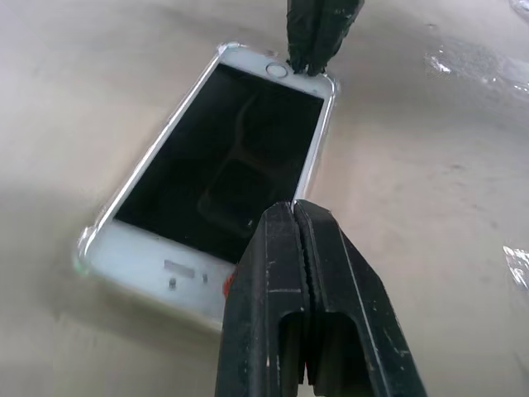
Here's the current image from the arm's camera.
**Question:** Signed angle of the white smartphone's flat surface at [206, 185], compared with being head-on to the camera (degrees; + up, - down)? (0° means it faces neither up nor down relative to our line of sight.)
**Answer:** 35

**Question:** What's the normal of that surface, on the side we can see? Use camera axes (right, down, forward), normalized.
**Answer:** (0.13, -0.54, -0.83)

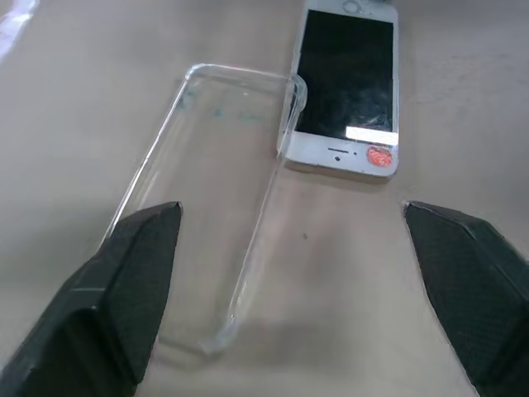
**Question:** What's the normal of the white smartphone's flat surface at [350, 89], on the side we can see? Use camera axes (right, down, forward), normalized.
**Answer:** (0.04, -0.41, -0.91)

